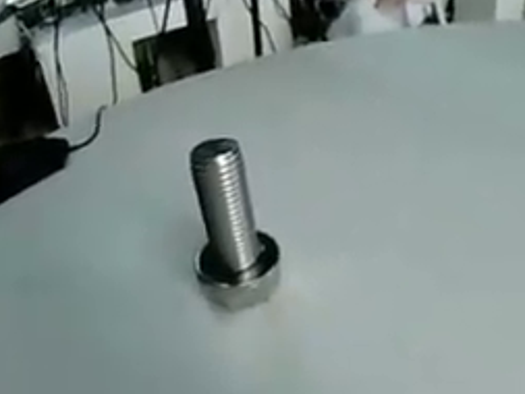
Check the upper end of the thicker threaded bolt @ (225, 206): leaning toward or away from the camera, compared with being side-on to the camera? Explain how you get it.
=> Ends: upper (208, 139); lower (244, 271)
Axis, lower to upper (right, down, forward): x=-0.18, y=-0.85, z=-0.50
Result: toward the camera
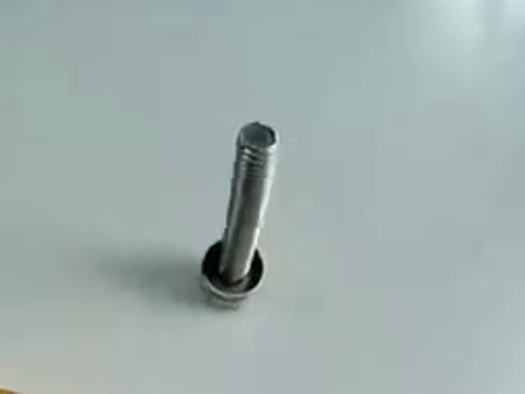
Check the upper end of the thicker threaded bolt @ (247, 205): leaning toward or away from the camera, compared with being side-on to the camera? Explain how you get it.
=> Ends: upper (259, 123); lower (228, 286)
Axis, lower to upper (right, down, forward): x=0.16, y=-0.65, z=-0.74
Result: toward the camera
